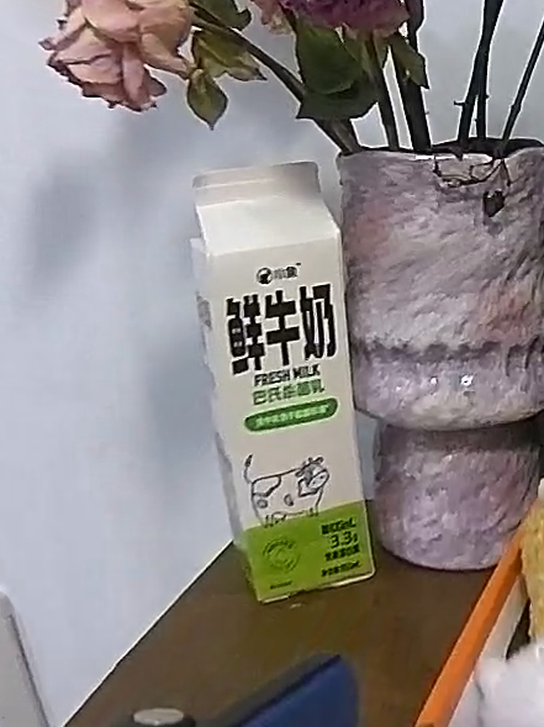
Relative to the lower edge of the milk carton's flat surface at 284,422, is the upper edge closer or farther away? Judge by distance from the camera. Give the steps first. Normal (right, down, forward): [0.19, 0.23, -0.95]
Result: Closer
